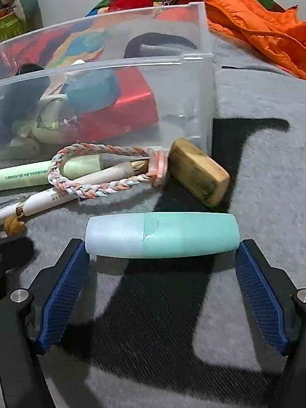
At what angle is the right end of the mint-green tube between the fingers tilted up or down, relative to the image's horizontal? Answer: up by 1°
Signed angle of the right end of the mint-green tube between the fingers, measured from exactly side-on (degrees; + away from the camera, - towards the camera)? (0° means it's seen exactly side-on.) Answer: 0
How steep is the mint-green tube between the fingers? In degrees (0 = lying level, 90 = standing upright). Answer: 4°
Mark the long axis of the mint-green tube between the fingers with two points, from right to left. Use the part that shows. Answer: (239, 232) and (84, 235)
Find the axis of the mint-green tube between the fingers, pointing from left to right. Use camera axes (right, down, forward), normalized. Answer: x=1.00, y=-0.02, z=-0.04
